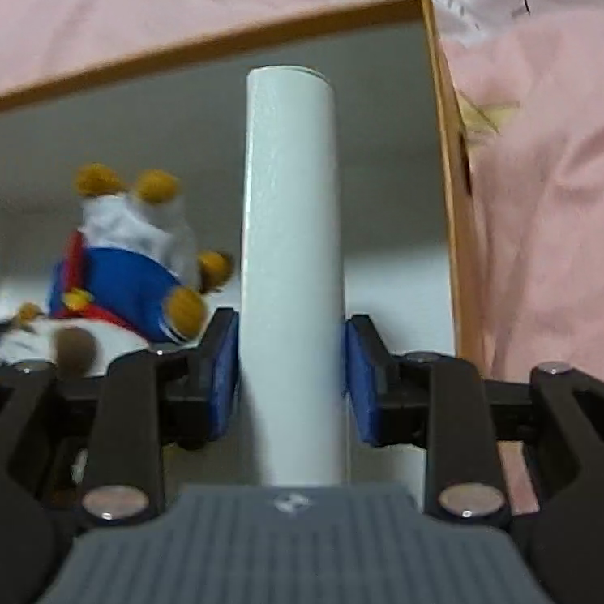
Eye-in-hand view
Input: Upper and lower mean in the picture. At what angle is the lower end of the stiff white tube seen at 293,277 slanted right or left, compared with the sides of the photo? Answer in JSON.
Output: {"direction": "left", "degrees": 1}
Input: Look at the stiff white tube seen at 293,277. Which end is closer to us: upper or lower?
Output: Lower
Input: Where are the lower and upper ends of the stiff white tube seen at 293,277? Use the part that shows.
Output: 288,486 and 298,66
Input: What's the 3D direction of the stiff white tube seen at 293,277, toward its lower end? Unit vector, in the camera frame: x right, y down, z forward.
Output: (-0.02, 0.95, -0.32)
